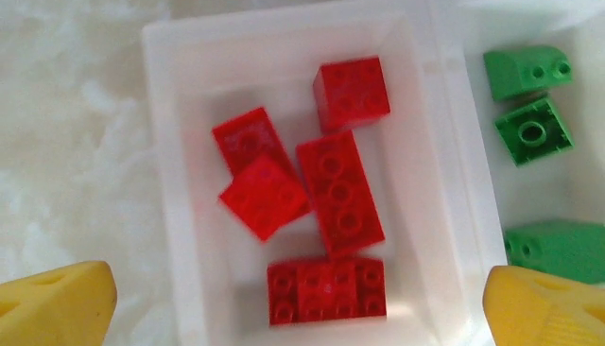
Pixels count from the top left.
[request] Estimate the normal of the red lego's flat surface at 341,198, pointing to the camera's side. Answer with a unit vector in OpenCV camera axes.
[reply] (0.03, 0.00, -1.00)
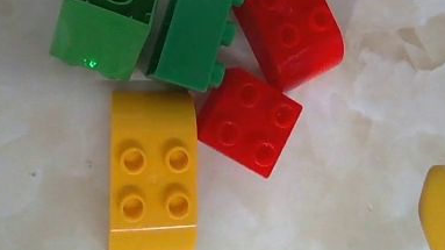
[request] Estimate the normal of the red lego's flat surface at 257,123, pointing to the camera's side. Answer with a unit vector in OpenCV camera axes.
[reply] (0.26, 0.08, -0.96)
